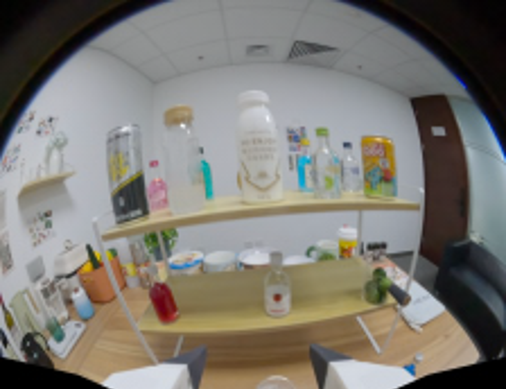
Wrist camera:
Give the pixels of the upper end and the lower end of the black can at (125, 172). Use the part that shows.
(123, 126) and (132, 219)
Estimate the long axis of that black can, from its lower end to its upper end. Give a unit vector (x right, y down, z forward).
(-0.08, -0.99, -0.10)
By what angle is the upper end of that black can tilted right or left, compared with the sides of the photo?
6° left
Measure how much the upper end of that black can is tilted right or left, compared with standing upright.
0°
